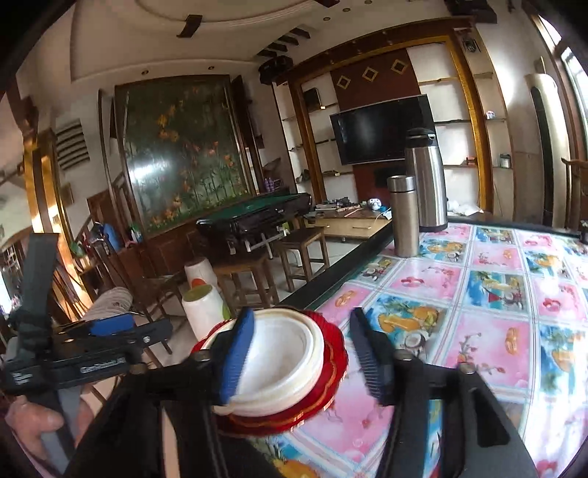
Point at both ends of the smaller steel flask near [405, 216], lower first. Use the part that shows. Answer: [408, 257] and [399, 175]
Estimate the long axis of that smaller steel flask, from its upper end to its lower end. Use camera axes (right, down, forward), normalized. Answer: x=0.24, y=0.93, z=0.26
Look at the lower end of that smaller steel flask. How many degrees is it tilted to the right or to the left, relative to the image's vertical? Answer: To the right by 7°
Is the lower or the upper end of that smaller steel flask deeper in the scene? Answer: The lower end
